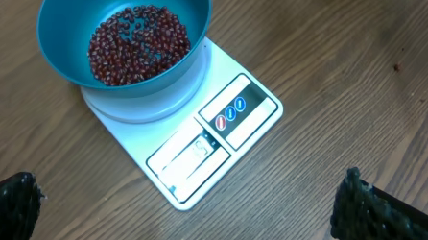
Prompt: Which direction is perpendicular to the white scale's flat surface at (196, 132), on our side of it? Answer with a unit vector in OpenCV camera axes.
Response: [0.04, -0.26, -0.97]

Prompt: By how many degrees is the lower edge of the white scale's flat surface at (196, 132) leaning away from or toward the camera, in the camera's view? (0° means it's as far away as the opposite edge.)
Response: 13° toward

